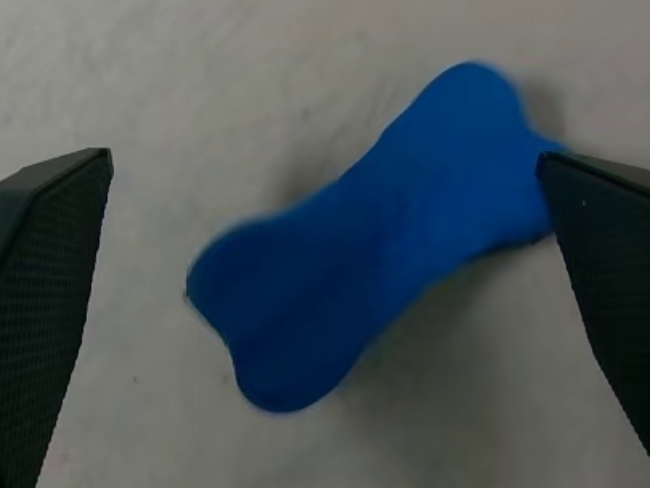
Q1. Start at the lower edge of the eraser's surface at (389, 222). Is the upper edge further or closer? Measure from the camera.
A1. Further.

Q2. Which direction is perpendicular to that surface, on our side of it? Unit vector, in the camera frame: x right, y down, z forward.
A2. (-0.20, -0.37, -0.91)

